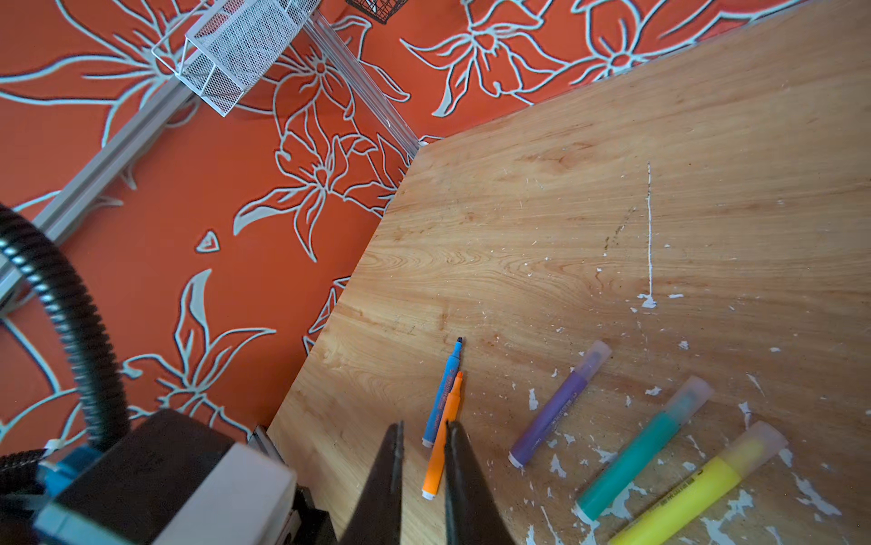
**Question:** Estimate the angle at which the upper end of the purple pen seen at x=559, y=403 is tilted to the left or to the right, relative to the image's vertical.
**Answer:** Right by 39 degrees.

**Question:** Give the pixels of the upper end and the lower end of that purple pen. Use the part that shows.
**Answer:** x=607, y=345 and x=511, y=463

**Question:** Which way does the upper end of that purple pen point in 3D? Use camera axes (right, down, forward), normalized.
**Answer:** (0.66, -0.75, 0.01)

